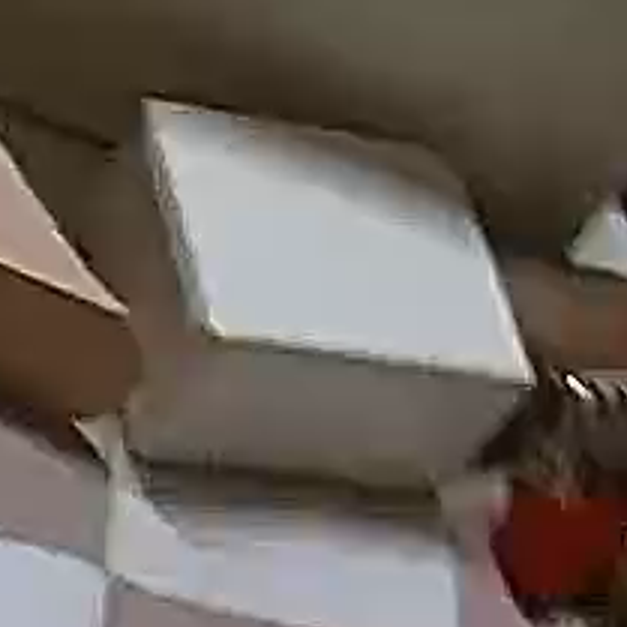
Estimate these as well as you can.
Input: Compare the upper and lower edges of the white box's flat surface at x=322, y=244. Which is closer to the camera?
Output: lower
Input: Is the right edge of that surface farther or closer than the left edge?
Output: farther
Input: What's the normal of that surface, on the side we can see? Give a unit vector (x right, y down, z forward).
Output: (0.43, -0.61, -0.66)
